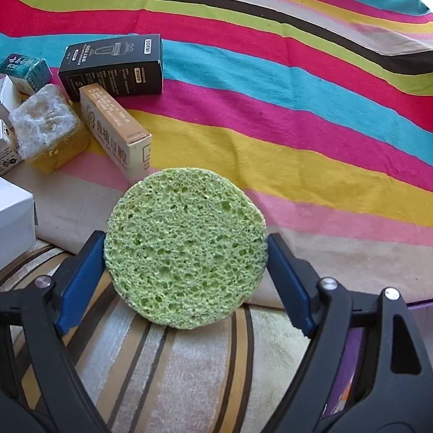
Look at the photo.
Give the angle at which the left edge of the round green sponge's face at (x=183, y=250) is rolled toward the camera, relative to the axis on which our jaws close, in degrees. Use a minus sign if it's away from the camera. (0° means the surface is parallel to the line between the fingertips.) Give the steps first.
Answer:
Normal (right, down, forward): x=0.13, y=-0.16, z=-0.98
Line between the fingertips: x=0.99, y=-0.01, z=0.12
Result: 0
